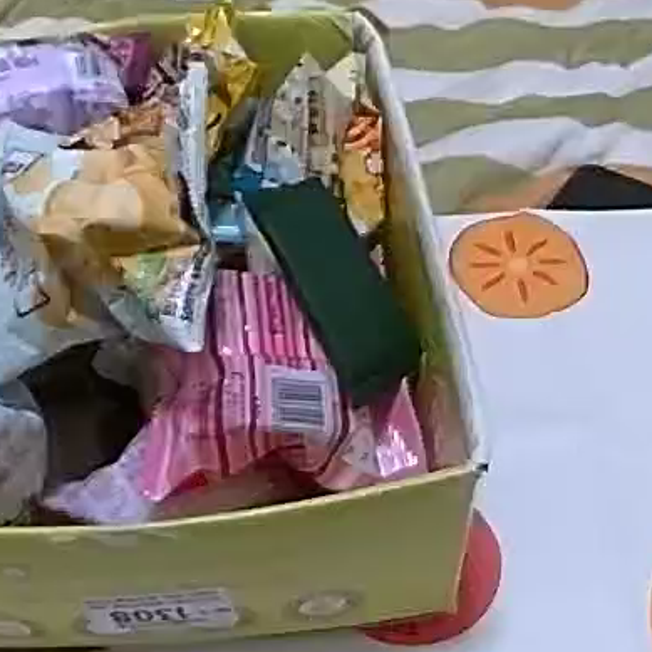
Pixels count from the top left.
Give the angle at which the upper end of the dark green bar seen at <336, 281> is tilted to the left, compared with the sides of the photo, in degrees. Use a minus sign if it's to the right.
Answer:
30
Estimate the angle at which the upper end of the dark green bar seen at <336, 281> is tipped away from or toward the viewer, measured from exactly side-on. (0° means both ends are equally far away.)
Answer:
17° away
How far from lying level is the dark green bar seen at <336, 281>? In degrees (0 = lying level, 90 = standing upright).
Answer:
23°
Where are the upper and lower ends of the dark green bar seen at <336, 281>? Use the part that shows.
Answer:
<274, 172> and <398, 390>
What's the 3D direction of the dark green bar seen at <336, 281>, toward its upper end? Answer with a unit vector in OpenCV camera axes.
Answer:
(-0.46, -0.85, 0.26)
